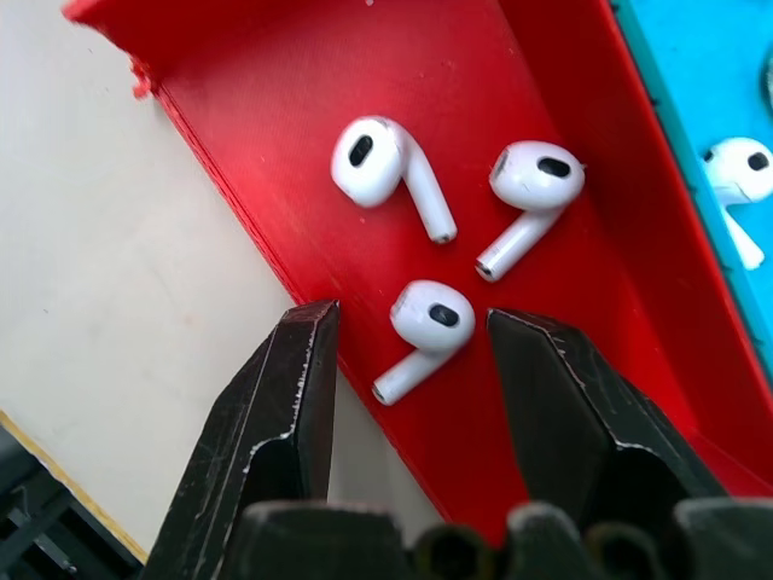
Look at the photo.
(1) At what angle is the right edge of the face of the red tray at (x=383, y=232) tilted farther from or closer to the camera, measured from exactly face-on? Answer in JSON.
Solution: {"direction": "farther", "degrees": 3}
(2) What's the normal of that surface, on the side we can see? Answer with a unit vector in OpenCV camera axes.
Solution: x=0.05, y=0.21, z=-0.98
